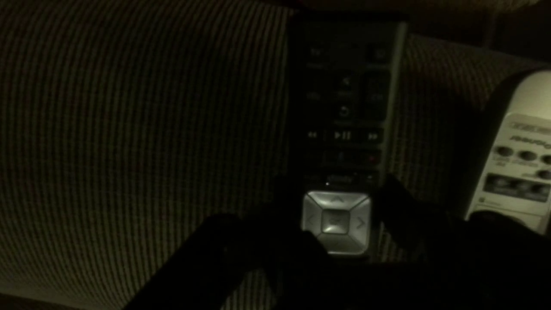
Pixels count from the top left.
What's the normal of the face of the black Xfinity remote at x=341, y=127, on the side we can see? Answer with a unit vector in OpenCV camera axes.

[-0.09, 0.21, -0.97]

